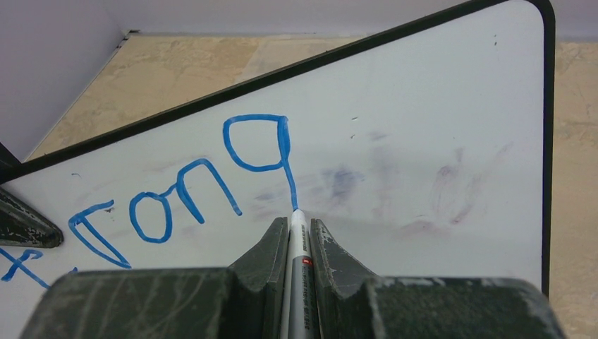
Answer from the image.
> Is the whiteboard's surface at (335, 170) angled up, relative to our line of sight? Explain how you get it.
Normal (right, down, forward): x=0.05, y=0.36, z=-0.93
Result: no
